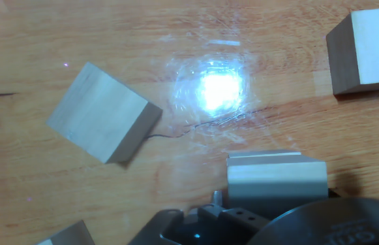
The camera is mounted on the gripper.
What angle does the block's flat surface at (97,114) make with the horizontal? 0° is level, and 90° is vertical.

1 degree.

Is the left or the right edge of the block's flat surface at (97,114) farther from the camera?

Left.

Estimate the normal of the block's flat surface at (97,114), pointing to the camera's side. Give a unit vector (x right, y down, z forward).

[-0.11, -0.04, -0.99]

